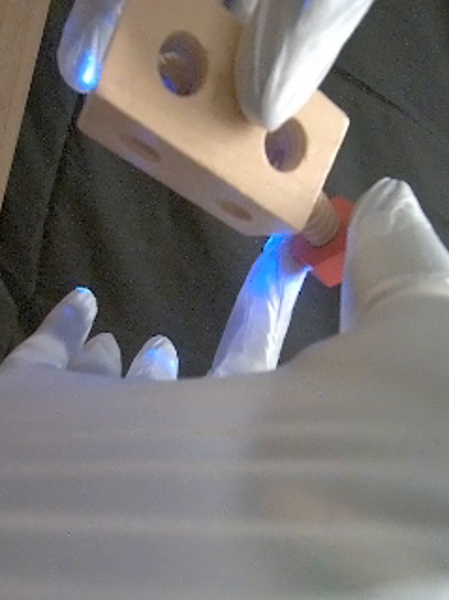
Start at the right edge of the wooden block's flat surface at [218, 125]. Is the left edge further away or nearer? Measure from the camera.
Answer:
Nearer
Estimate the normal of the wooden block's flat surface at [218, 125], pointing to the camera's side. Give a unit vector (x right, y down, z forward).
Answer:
[0.33, 0.05, -0.94]
